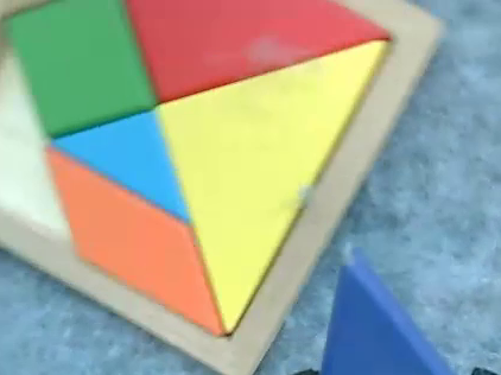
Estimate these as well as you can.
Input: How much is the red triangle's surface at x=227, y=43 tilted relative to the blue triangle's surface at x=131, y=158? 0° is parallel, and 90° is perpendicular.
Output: 1 degree.
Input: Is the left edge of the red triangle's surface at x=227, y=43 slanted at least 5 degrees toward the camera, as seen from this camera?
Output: Nope.
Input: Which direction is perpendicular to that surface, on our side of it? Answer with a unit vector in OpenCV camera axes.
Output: x=-0.29, y=-0.06, z=-0.95
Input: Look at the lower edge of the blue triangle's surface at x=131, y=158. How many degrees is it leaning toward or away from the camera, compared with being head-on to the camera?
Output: 5 degrees toward the camera.
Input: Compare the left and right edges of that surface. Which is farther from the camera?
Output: The left edge.
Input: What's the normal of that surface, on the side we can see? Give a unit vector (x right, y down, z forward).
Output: x=-0.29, y=-0.05, z=-0.95
